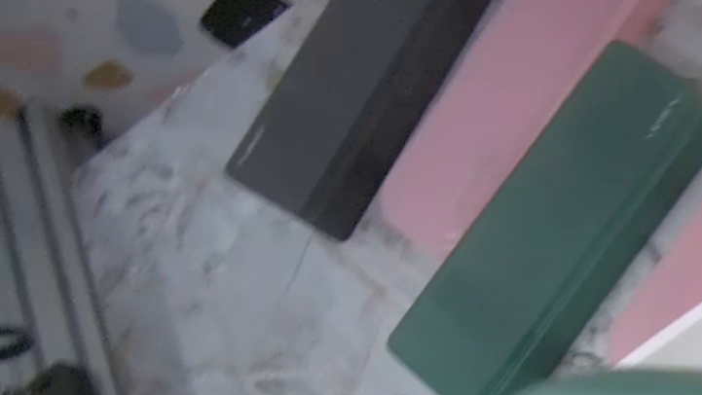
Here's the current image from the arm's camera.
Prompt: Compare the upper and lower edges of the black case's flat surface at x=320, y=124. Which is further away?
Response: the upper edge

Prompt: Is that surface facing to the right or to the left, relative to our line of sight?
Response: to the left

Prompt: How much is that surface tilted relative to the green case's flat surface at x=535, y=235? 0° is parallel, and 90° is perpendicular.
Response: 0°

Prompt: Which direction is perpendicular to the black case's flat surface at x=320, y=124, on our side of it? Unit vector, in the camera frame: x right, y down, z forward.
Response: x=-0.69, y=-0.50, z=-0.52

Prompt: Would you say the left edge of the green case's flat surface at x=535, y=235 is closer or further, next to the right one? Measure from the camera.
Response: further

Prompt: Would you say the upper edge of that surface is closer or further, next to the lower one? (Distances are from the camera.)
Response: further

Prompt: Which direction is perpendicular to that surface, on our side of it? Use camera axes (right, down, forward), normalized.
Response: x=-0.69, y=-0.50, z=-0.53

